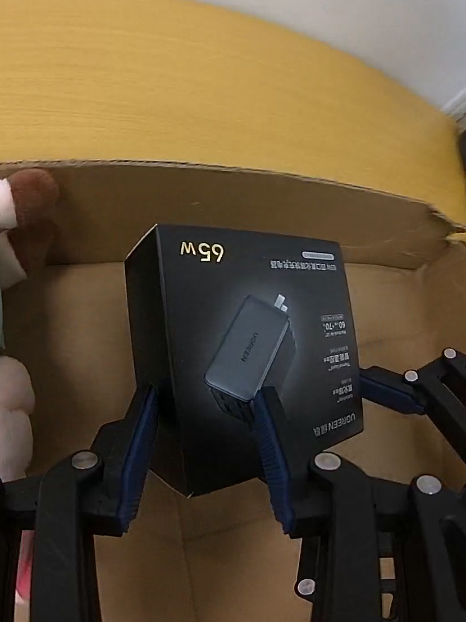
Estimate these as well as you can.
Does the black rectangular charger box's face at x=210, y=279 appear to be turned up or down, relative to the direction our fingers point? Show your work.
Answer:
Normal (right, down, forward): x=0.57, y=-0.16, z=-0.81
Fingers: x=-0.09, y=-0.29, z=0.95
Result: up
